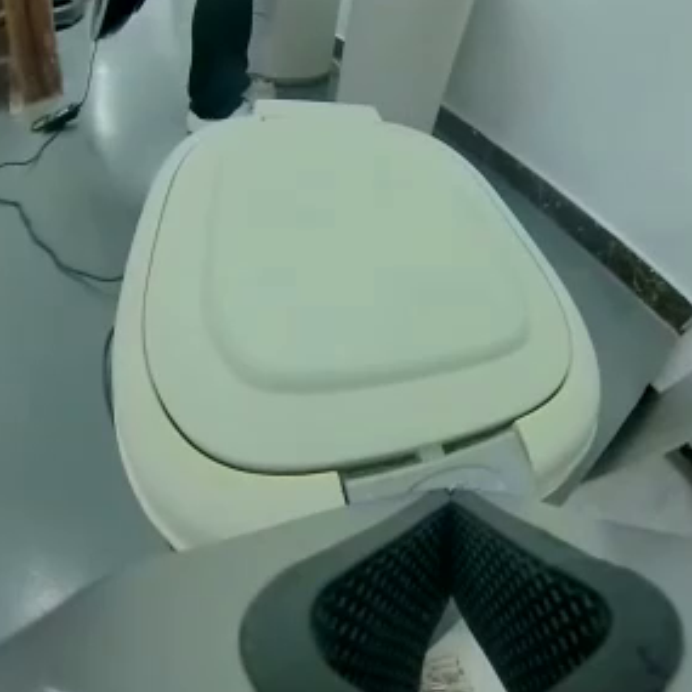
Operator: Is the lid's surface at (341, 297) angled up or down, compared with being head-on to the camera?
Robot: up
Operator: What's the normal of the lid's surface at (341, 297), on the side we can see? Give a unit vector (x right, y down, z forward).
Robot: [0.03, -0.55, -0.83]
